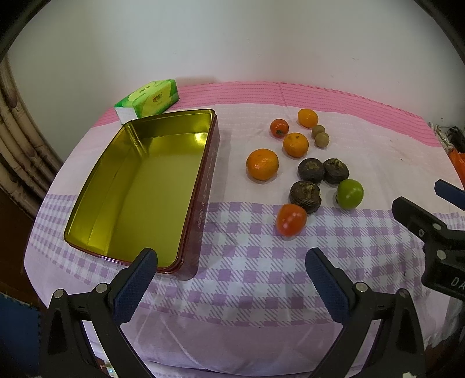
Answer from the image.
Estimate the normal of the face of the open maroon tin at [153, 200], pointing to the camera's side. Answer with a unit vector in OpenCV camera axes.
x=-0.06, y=-0.58, z=-0.81

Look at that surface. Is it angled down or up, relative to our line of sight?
Up

